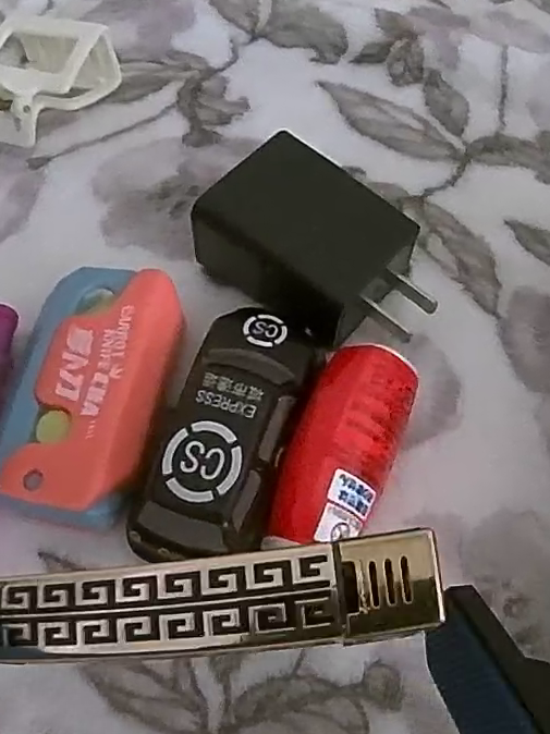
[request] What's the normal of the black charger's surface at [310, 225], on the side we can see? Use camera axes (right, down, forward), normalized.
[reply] [0.07, -0.39, -0.92]
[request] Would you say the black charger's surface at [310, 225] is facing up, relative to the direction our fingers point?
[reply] yes
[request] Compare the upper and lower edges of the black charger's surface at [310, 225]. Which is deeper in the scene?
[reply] upper
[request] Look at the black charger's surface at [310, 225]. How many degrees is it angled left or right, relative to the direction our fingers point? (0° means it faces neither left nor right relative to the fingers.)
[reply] left by 3 degrees
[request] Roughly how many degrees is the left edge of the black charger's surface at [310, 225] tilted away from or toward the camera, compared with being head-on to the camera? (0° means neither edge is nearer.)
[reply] toward by 8 degrees
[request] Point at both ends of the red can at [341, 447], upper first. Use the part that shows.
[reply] [382, 345] and [298, 549]
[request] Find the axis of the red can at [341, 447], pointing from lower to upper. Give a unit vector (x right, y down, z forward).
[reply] [0.39, -0.85, 0.37]
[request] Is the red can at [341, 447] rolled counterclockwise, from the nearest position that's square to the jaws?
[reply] no
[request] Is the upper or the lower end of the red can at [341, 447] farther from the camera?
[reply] upper
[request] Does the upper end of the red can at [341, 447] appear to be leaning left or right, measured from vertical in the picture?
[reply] right
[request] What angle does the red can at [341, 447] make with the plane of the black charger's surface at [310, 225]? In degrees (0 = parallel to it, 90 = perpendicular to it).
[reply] 1 degree
